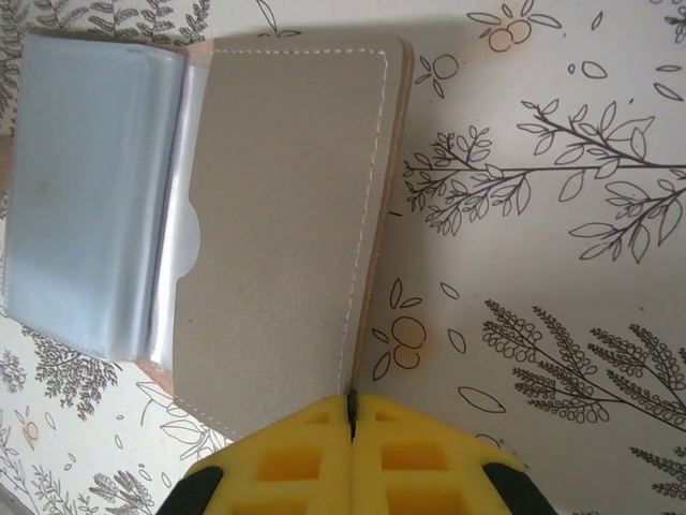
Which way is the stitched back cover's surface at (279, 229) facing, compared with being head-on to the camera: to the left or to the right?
Left.
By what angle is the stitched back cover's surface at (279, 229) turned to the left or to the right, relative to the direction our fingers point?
Left by 31 degrees.
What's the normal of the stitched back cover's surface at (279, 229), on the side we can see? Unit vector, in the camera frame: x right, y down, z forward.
(-0.50, 0.06, -0.87)
